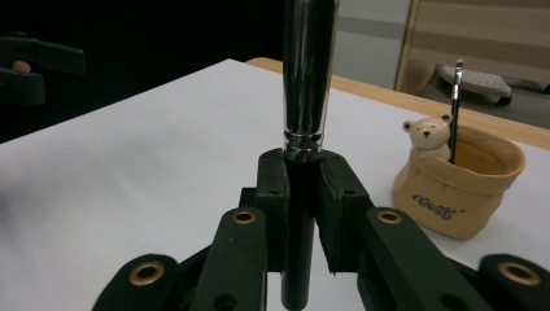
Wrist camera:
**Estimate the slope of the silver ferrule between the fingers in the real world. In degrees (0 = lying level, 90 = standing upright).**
84°

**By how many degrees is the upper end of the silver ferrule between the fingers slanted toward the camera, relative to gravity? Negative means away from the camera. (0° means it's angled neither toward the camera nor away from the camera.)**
-6

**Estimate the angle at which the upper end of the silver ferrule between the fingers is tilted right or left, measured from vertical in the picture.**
3° right

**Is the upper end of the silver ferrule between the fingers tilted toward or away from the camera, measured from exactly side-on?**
toward

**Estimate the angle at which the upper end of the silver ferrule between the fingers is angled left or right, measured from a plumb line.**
2° right

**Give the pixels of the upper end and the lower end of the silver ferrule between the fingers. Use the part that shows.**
x=310, y=0 and x=303, y=161

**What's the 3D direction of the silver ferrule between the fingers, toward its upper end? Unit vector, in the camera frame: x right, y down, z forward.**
(-0.01, -0.85, -0.53)

